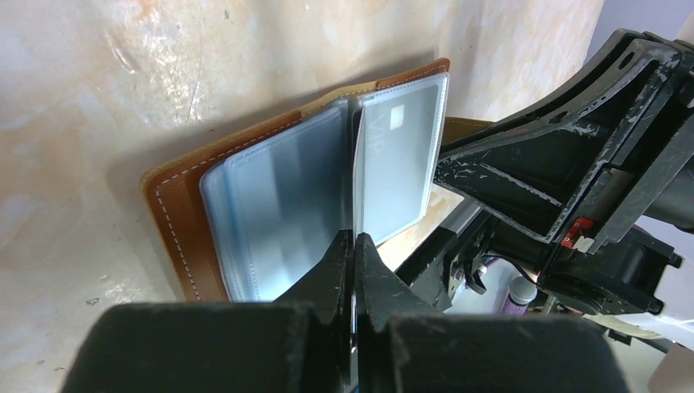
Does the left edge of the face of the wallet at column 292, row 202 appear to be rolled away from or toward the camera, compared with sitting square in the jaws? Toward.
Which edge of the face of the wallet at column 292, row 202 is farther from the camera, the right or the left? Right.
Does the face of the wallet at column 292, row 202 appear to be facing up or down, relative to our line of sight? Down.
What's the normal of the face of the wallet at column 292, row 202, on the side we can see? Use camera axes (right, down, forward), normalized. [0.73, 0.35, -0.58]
